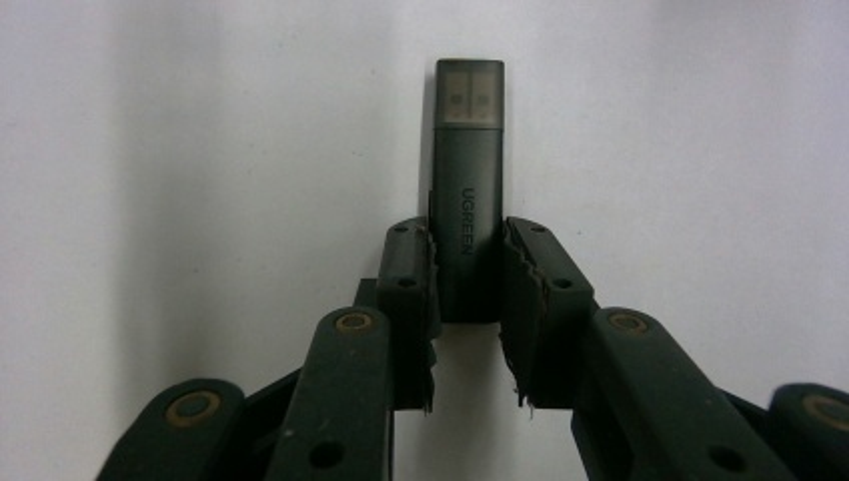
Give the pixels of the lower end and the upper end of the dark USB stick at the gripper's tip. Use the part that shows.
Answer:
(x=469, y=322) and (x=465, y=60)
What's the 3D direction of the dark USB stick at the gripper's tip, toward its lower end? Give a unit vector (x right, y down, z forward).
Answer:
[0.02, 1.00, 0.05]
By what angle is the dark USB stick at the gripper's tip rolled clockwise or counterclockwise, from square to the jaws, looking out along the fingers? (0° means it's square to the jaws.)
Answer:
1 degree counterclockwise.
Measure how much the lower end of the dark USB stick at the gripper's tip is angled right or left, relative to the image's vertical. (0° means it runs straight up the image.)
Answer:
1 degree right.
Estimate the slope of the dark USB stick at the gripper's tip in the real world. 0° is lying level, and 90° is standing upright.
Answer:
0 degrees.
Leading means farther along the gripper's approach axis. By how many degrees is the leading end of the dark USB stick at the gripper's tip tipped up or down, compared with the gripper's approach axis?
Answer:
75 degrees up.
